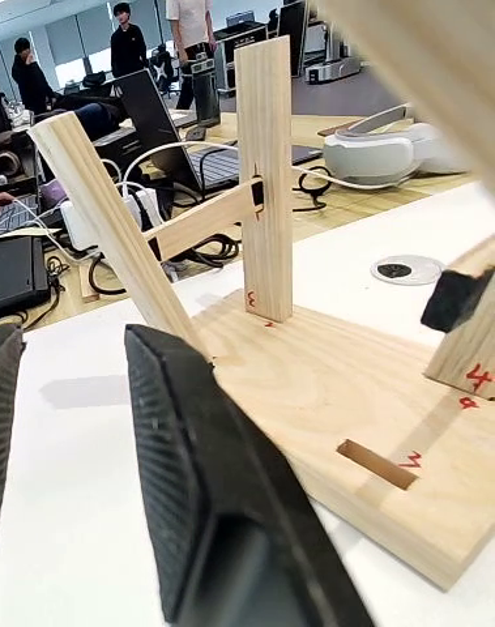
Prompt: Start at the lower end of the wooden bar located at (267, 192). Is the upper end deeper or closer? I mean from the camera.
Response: closer

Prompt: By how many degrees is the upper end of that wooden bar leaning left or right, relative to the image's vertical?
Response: left by 2 degrees

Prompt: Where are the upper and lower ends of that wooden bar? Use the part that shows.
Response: (262, 42) and (270, 321)

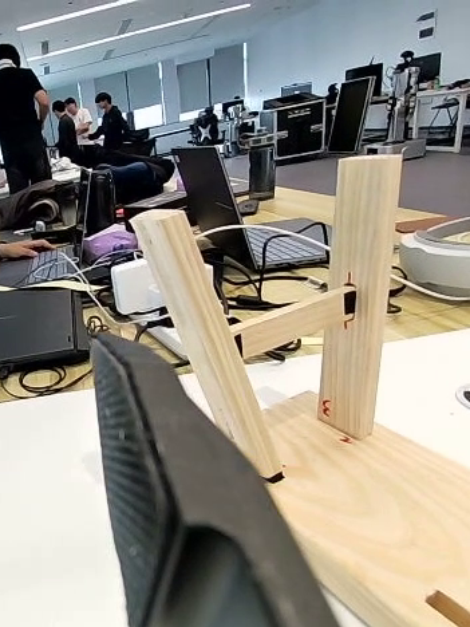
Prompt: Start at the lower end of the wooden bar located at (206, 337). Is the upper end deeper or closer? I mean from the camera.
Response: closer

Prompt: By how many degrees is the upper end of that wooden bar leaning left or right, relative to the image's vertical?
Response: left by 22 degrees

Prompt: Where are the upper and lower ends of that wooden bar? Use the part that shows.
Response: (153, 208) and (266, 480)

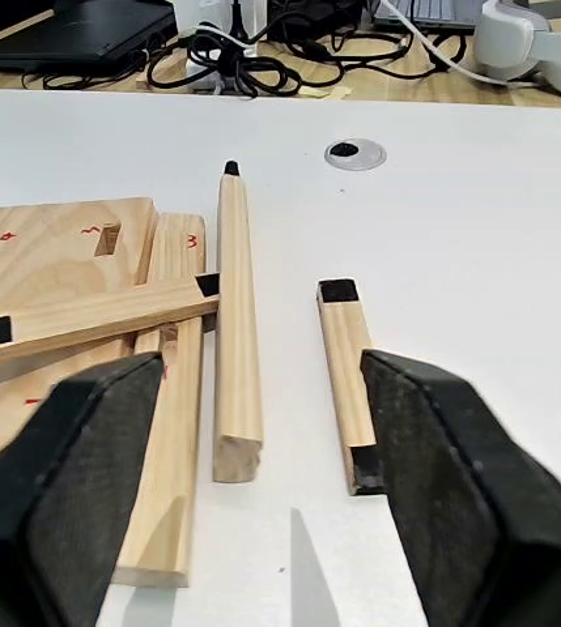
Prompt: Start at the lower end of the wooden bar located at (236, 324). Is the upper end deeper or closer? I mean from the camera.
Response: deeper

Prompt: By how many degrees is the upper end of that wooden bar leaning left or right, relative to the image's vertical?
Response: left by 2 degrees

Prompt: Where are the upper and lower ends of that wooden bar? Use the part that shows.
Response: (231, 162) and (241, 481)

